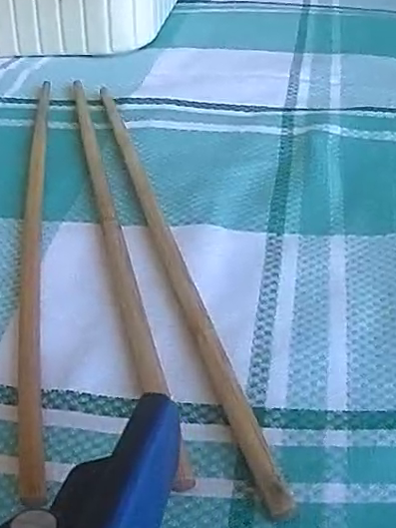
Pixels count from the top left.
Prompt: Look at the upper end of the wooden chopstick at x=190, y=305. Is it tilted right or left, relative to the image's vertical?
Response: Left.

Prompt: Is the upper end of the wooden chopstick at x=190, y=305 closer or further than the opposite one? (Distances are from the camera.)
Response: Further.

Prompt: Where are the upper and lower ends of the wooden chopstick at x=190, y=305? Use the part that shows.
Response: x=104, y=88 and x=288, y=517

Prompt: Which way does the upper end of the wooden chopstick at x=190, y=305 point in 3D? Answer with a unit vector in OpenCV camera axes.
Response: [-0.29, -0.62, 0.72]

